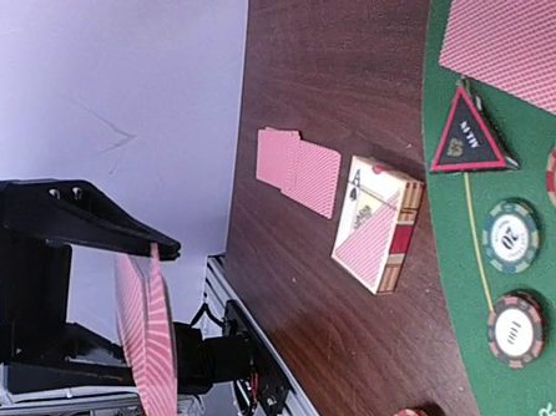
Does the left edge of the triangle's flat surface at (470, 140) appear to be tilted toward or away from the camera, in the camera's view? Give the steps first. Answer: Normal (right, down, forward): x=-0.88, y=0.00, z=-0.47
Result: away from the camera
